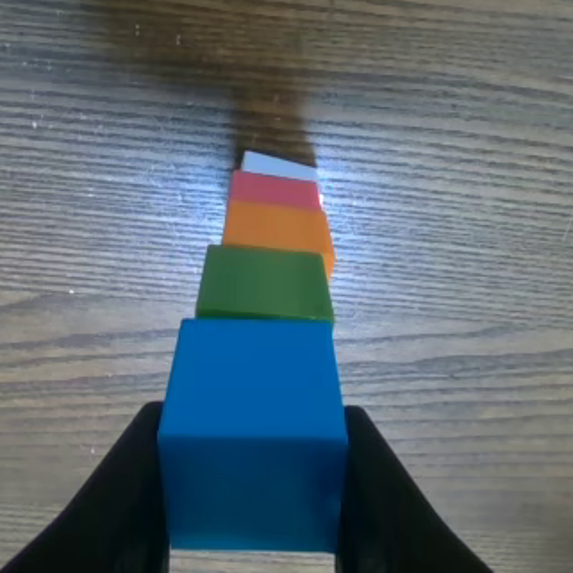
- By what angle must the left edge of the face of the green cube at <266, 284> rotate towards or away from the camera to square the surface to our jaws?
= 0°.
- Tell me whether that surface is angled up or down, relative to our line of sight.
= Up.
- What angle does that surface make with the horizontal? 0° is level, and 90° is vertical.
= 88°.
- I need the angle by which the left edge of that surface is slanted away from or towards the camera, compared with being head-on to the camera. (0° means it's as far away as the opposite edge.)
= 5° towards the camera.
